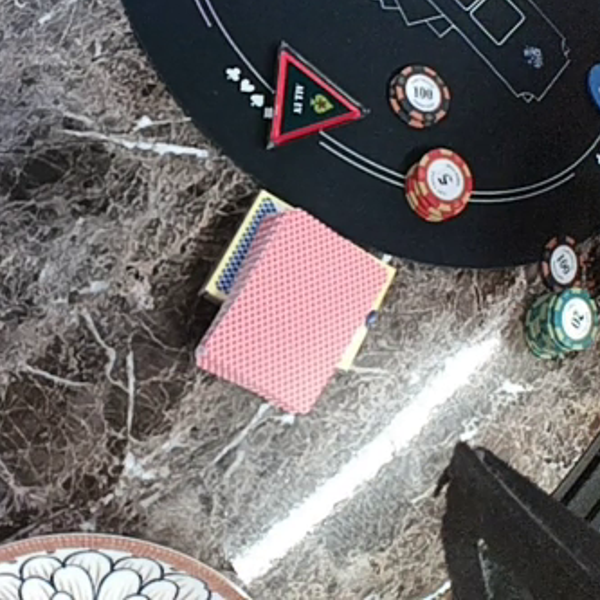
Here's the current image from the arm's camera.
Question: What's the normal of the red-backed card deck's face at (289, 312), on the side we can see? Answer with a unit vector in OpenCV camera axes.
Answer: (0.27, -0.06, -0.96)

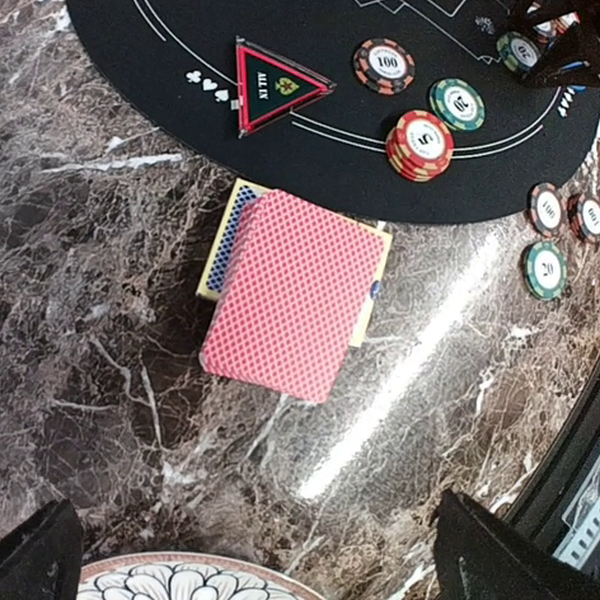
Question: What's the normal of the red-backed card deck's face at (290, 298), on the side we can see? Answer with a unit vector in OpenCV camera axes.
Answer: (0.19, -0.05, -0.98)

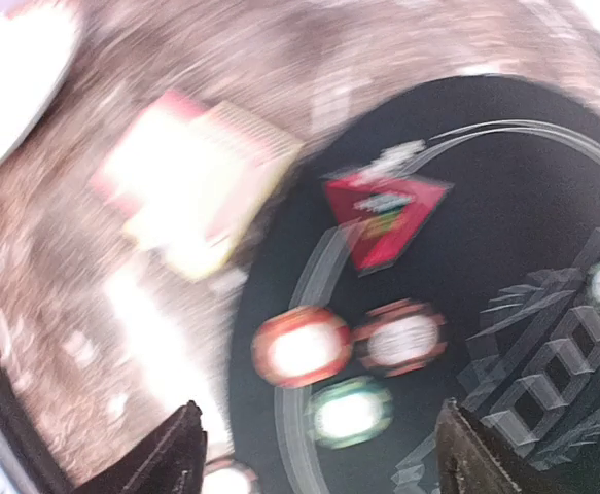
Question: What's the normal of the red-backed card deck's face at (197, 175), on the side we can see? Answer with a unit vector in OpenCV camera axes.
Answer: (0.12, 0.05, -0.99)

